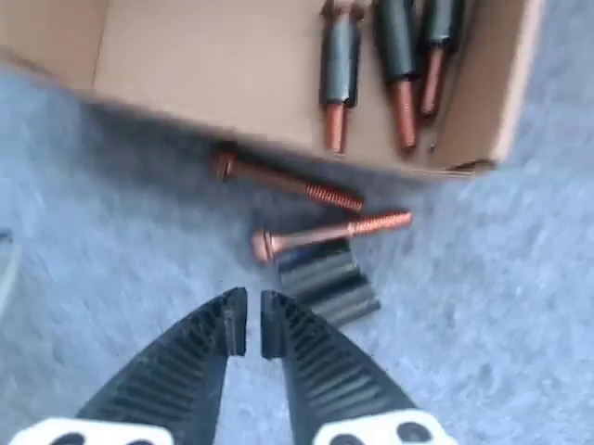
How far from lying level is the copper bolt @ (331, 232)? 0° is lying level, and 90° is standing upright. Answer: 3°
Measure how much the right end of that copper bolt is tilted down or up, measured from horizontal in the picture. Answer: 12° up
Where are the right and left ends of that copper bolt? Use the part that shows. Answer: (412, 216) and (253, 249)
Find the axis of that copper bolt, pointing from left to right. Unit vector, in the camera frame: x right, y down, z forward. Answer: x=0.98, y=-0.20, z=-0.07
